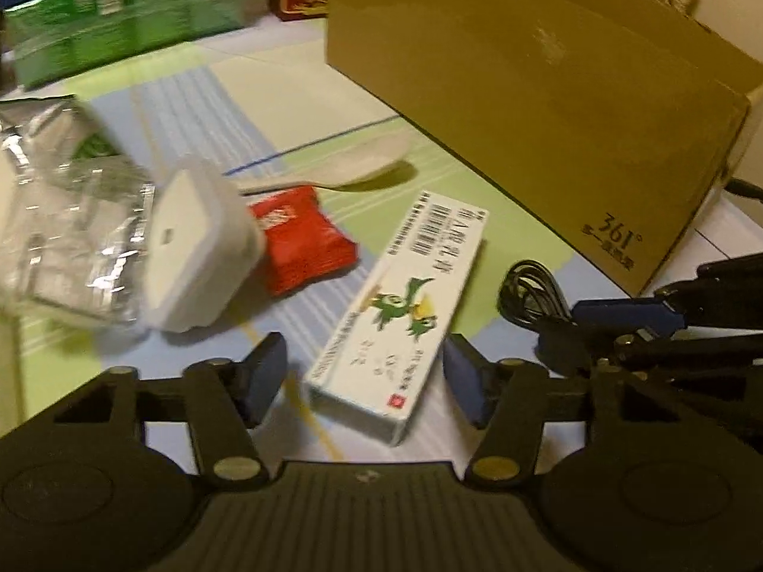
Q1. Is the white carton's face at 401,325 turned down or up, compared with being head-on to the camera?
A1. up

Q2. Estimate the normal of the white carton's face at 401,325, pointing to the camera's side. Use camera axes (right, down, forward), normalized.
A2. [0.10, -0.64, -0.76]

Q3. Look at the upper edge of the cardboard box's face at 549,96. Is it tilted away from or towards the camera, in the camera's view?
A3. towards the camera

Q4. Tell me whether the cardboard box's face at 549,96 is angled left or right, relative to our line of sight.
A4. left

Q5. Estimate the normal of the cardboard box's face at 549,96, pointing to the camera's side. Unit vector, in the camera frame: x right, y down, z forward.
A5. [-0.80, 0.43, -0.42]

